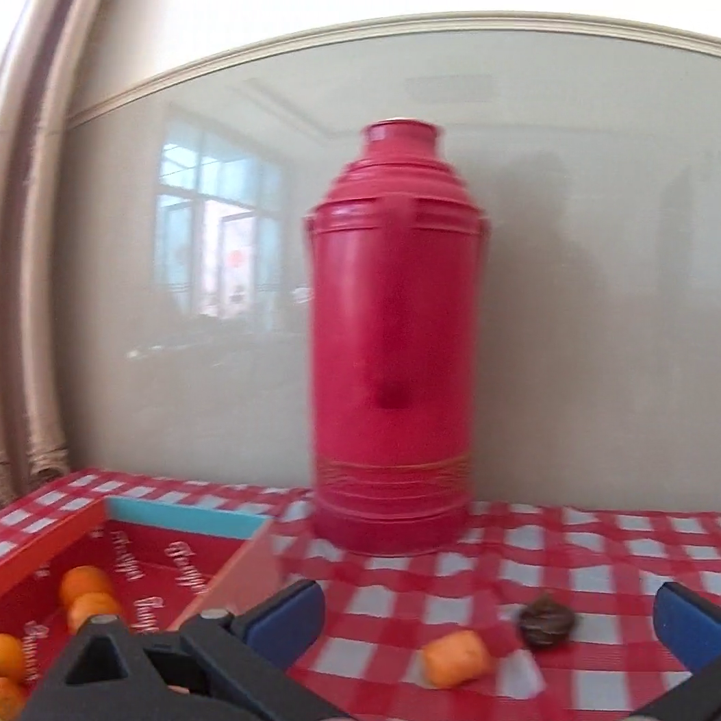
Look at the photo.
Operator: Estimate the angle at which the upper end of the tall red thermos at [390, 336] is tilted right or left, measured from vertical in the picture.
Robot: right by 1 deg
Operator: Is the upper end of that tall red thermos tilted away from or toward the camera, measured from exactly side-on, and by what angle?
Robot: toward by 6 deg
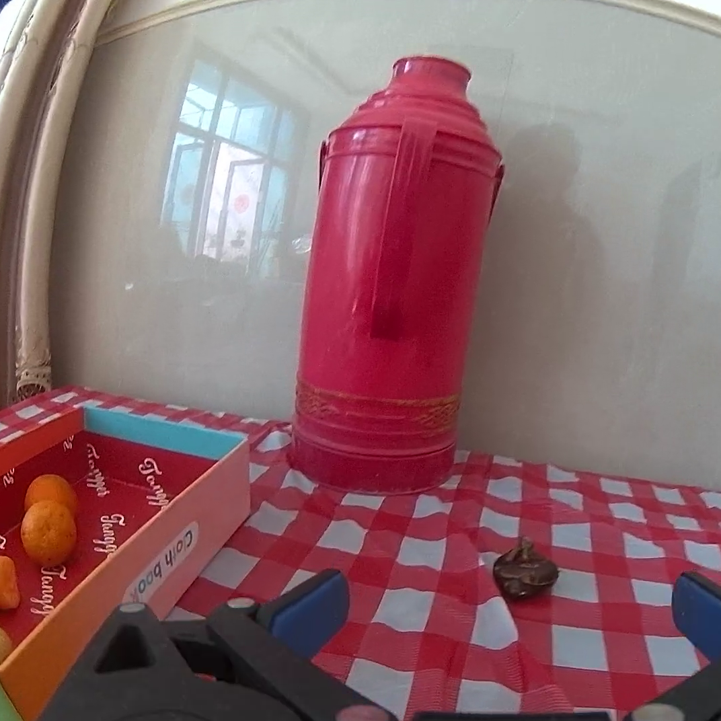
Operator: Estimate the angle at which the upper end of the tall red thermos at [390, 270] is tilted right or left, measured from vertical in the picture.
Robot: right by 9 deg
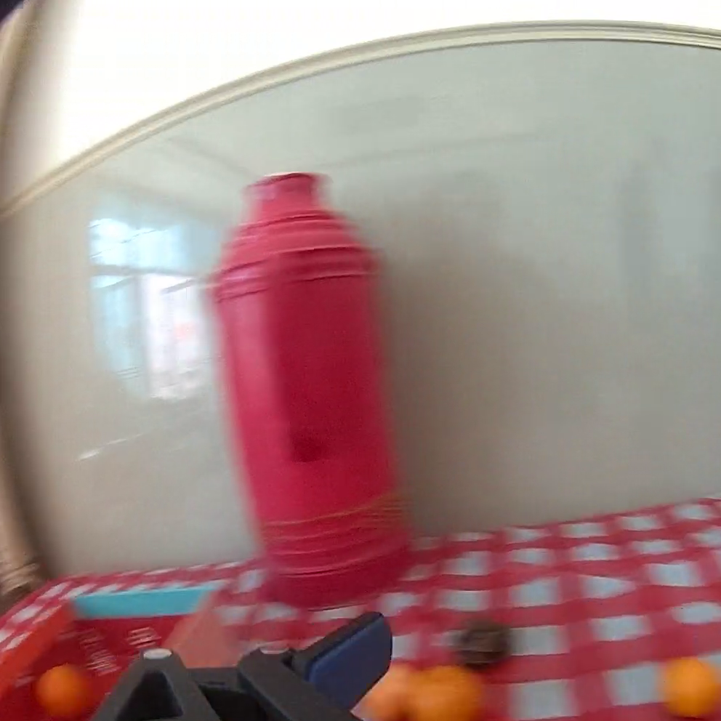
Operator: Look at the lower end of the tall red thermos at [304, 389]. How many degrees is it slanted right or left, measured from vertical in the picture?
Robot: right by 9 deg
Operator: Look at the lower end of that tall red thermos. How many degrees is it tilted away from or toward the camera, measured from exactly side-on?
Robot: away by 4 deg
